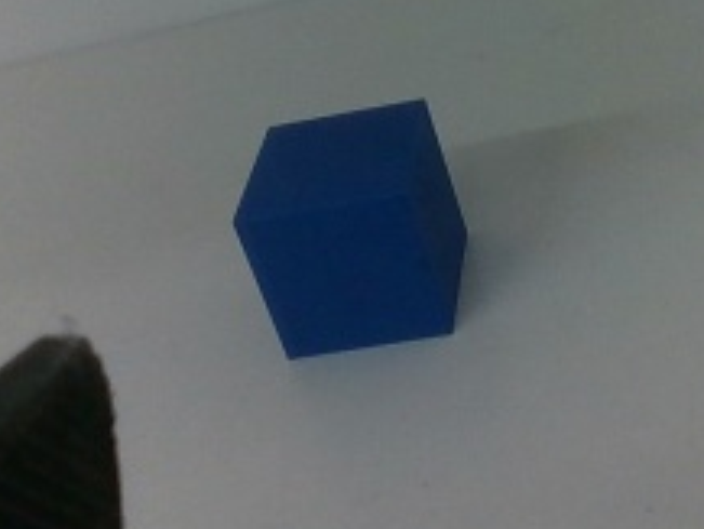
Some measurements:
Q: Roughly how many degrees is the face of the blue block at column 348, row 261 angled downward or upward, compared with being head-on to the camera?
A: 43° down
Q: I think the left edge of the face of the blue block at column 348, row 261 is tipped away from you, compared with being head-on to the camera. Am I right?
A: yes
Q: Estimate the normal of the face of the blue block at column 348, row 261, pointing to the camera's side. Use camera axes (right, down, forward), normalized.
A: (-0.11, 0.68, -0.73)
